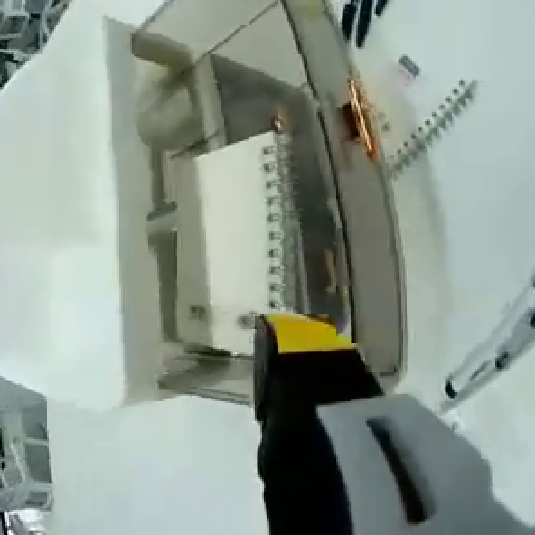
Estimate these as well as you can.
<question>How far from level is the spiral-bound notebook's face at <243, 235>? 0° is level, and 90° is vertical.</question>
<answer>4 degrees</answer>
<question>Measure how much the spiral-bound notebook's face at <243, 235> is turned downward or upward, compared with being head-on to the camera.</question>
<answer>0 degrees</answer>
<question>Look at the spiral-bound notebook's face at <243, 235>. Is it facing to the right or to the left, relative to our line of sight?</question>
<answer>left</answer>
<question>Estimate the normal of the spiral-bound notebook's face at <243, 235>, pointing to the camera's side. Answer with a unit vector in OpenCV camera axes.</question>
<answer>(-0.54, 0.06, -0.84)</answer>
